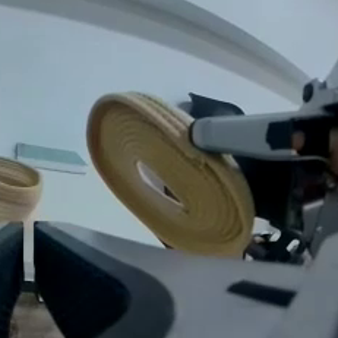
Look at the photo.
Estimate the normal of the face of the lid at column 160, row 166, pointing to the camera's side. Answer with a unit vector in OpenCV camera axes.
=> x=-0.55, y=0.48, z=-0.68
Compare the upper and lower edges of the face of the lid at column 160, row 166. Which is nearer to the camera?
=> upper
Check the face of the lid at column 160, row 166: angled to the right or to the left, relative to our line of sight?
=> left
